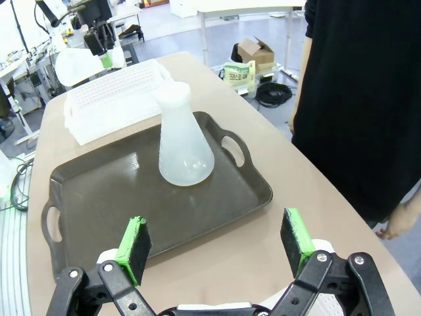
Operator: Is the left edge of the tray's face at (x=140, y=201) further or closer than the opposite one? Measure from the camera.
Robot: further
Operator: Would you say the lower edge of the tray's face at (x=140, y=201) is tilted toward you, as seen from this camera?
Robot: yes
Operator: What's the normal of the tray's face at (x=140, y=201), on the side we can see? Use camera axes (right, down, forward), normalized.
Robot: (-0.08, -0.68, -0.73)
